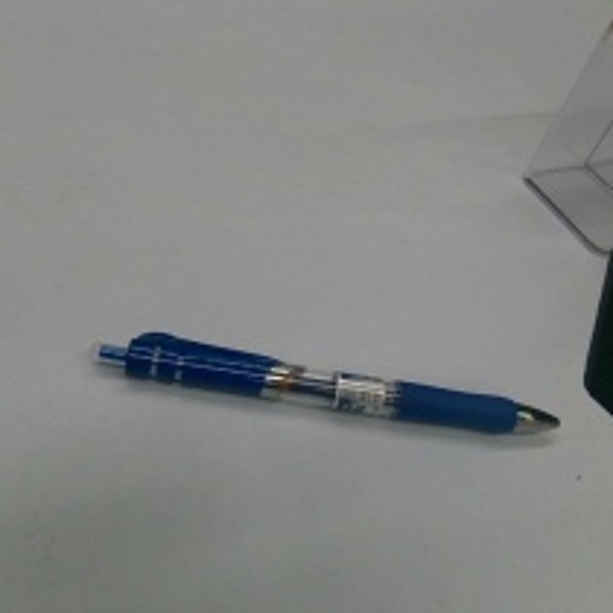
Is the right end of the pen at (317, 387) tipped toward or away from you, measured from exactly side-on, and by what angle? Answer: away by 9 deg
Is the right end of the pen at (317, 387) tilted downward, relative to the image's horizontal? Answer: yes
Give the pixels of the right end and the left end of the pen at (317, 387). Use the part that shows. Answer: (558, 429) and (97, 348)
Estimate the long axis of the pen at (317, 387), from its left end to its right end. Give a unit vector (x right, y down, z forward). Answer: x=0.98, y=0.17, z=0.11
